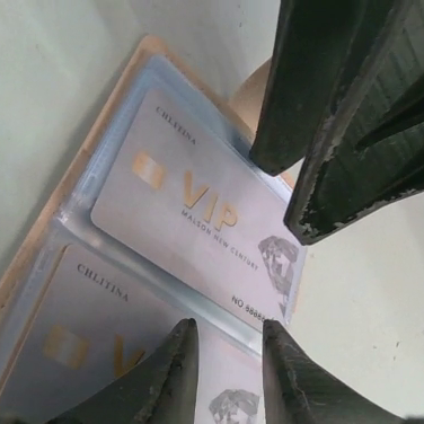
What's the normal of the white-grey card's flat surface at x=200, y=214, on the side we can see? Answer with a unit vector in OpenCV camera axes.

[0.67, -0.23, -0.71]

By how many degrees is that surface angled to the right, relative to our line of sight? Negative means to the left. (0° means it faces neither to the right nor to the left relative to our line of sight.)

42

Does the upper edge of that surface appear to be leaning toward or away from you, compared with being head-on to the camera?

Away

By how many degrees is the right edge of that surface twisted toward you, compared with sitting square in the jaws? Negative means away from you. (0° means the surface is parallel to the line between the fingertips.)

-44

